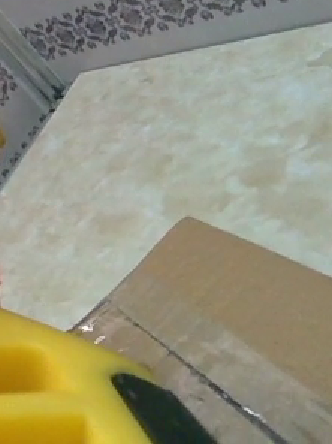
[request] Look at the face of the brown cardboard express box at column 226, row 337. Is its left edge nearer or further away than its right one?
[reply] Further away.
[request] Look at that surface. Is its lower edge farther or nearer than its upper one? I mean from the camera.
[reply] Nearer.
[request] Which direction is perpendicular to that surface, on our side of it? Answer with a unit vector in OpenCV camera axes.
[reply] [-0.47, -0.61, -0.64]
